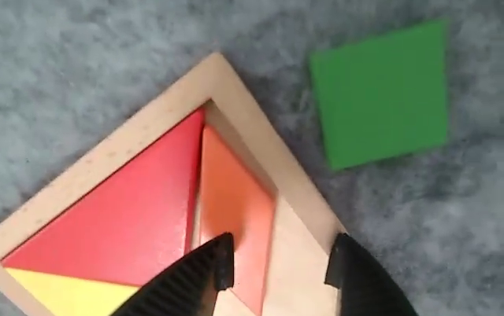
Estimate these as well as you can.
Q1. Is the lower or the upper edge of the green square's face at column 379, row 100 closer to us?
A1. upper

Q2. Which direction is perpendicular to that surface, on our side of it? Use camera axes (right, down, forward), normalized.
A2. [-0.11, 0.34, -0.93]

